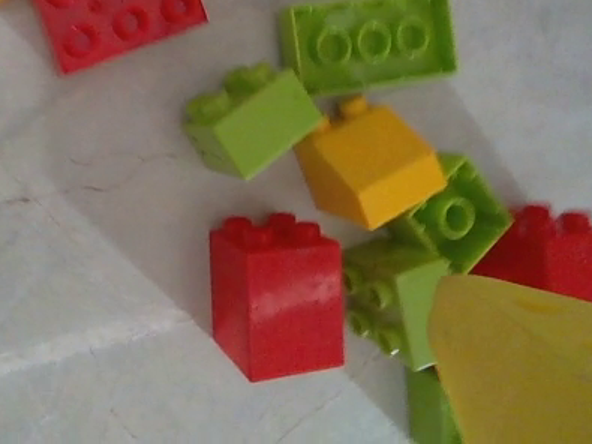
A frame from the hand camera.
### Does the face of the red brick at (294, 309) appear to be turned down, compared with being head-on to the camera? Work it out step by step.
Normal (right, down, forward): (0.43, 0.20, -0.88)
Result: yes

